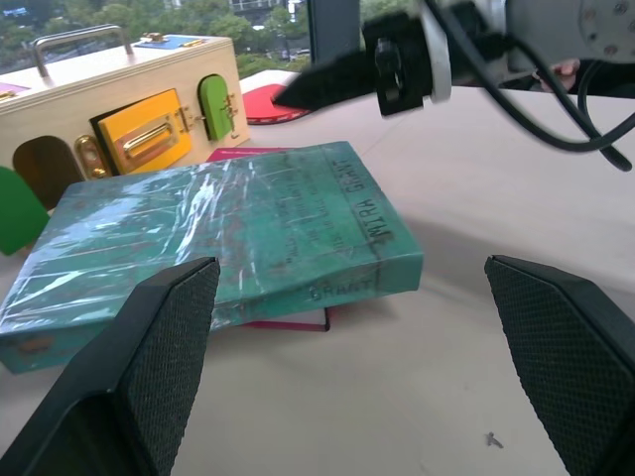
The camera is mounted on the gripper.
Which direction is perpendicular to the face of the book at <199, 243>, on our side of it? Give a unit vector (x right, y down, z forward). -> (-0.05, -0.78, -0.63)
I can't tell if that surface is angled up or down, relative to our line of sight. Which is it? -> up
